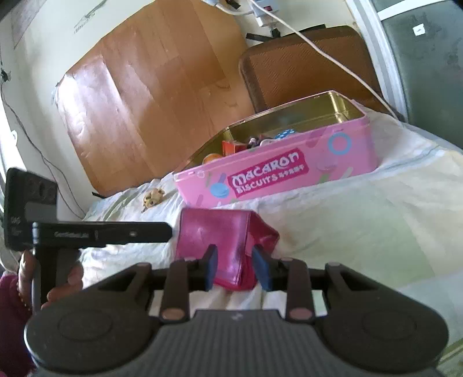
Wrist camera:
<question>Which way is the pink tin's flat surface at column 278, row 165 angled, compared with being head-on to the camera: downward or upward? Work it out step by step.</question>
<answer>Normal (right, down, forward): [-0.29, 0.49, -0.82]
Result: Down</answer>
